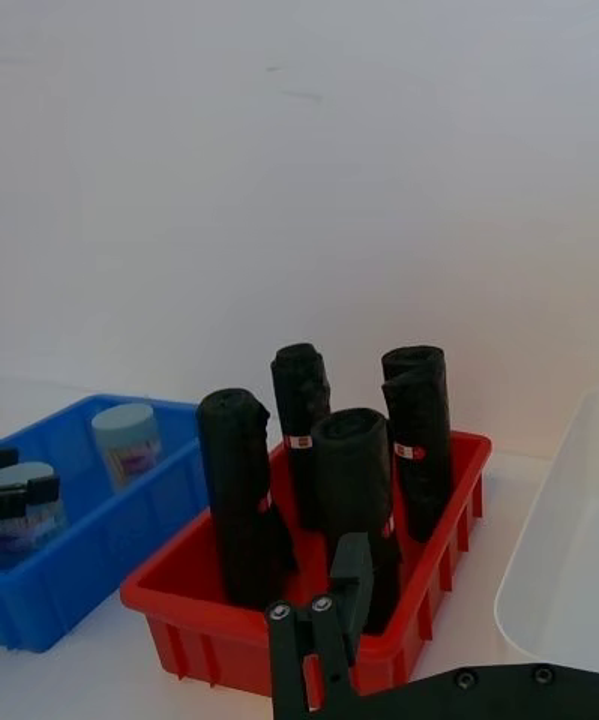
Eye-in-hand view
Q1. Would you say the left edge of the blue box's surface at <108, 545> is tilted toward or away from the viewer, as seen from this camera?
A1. toward

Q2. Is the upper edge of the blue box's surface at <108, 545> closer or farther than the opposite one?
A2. closer

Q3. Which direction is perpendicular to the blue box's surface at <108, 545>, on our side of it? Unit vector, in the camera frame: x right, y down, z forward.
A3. [0.86, 0.15, -0.49]

